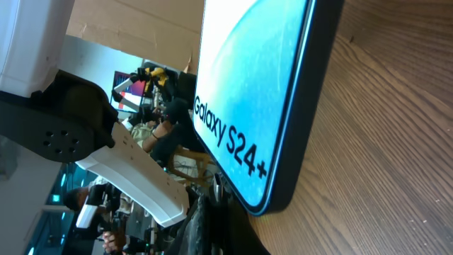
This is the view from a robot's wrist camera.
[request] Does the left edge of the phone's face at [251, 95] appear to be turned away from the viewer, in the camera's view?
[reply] Yes
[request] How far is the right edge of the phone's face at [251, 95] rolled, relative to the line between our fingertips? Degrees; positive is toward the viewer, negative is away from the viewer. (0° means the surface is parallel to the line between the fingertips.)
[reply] 67
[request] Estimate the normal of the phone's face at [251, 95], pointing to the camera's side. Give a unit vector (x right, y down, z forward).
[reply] [-0.92, -0.05, -0.39]
